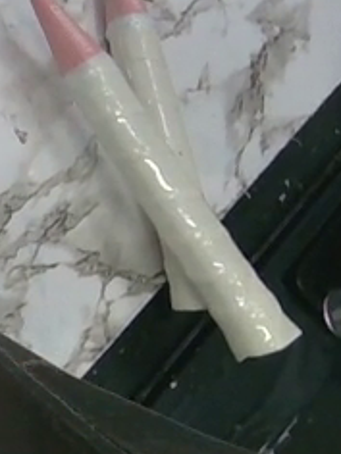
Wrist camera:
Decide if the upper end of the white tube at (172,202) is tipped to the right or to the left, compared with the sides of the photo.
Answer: To the left
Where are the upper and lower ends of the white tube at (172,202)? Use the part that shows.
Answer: (79,65) and (273,352)
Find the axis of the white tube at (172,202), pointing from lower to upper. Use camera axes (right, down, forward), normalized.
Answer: x=-0.51, y=-0.86, z=-0.01
